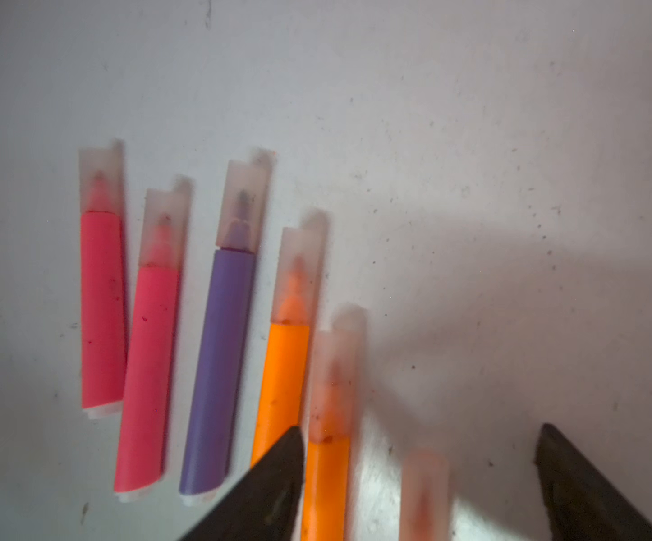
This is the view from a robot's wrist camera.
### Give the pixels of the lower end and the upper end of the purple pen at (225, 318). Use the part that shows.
(196, 504) and (250, 164)

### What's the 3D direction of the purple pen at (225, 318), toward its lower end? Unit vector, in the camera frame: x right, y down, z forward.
(-0.14, 0.99, -0.04)

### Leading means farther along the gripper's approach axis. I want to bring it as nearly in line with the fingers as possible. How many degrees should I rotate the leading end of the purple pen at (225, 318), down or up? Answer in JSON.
{"turn": "down", "degrees": 58}

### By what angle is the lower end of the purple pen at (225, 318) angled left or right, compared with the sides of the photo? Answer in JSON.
{"direction": "left", "degrees": 9}

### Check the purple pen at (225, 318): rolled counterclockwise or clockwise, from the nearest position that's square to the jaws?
Clockwise.

